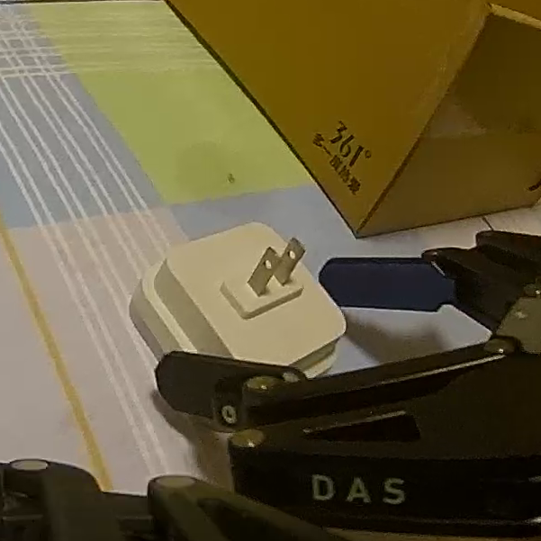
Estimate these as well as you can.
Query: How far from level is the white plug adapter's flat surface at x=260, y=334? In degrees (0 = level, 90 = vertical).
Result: 2°
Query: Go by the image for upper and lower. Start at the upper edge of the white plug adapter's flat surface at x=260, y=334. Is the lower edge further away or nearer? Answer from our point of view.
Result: Nearer
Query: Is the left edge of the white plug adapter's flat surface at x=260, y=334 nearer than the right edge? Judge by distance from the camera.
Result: Yep
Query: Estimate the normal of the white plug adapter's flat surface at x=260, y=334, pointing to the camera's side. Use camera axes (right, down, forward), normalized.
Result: [0.44, -0.59, -0.67]
